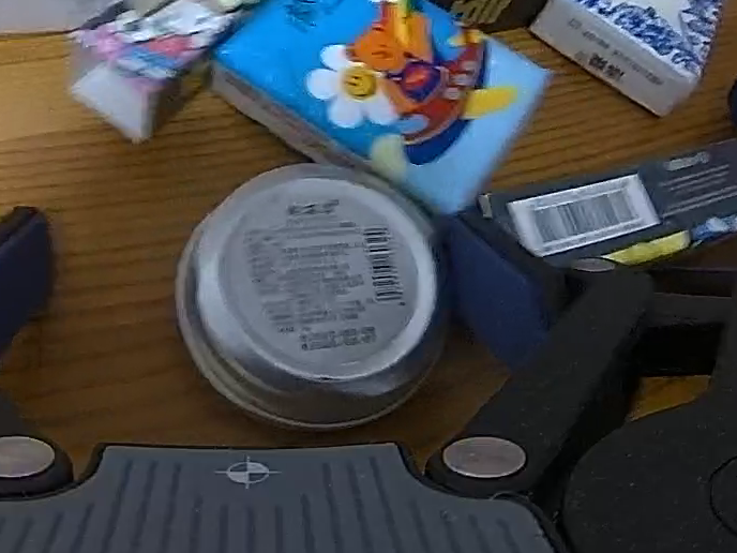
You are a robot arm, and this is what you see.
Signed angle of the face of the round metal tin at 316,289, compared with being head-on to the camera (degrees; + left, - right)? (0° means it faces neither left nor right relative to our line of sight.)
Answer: -10
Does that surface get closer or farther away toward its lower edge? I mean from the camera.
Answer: closer
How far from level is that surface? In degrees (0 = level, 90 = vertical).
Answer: 2 degrees
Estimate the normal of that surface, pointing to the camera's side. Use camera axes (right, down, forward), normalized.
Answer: [0.22, -0.35, -0.91]
